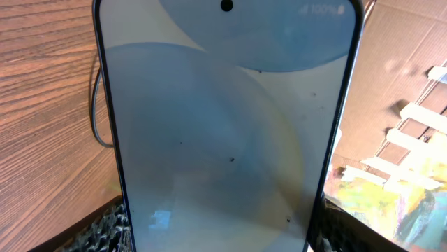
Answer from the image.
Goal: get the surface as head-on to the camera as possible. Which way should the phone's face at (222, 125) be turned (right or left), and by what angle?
turn it right by 2°
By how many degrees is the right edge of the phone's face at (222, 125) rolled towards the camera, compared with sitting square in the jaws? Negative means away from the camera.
2
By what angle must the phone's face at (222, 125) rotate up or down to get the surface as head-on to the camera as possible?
turn it up by 21°
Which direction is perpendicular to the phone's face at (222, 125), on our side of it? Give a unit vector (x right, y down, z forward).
[-0.03, 0.36, -0.93]
